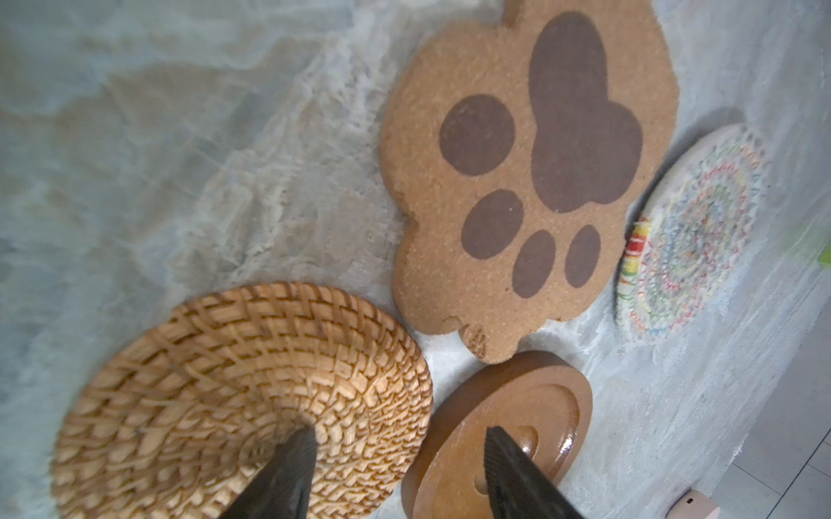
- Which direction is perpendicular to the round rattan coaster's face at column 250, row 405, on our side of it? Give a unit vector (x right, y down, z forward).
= (0.40, 0.30, -0.87)
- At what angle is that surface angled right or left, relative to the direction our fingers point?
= Right by 22°.
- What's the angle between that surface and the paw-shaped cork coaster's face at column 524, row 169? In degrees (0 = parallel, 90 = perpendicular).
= 1°.
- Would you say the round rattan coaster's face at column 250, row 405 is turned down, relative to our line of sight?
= Yes.
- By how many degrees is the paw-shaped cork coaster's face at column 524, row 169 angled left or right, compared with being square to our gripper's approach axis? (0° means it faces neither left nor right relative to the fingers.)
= Right by 23°.
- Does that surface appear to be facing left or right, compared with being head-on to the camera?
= Right.
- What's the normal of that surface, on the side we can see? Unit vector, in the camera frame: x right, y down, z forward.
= (0.42, 0.29, -0.86)
